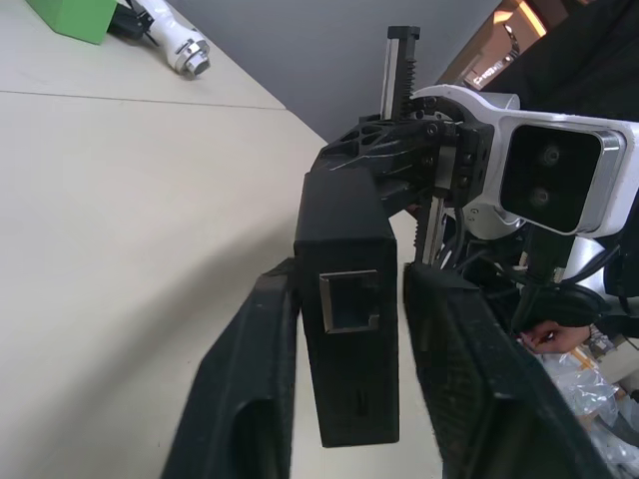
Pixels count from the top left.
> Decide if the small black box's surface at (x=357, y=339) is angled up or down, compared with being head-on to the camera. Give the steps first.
Normal (right, down, forward): [-0.05, 0.38, -0.92]
Result: down
